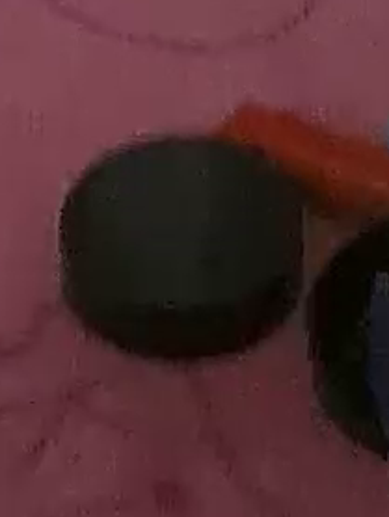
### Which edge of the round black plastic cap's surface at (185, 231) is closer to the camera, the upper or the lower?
lower

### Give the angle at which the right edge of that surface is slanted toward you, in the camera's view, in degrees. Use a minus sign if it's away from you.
1

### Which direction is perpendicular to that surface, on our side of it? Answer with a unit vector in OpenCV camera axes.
[-0.01, -0.63, -0.78]

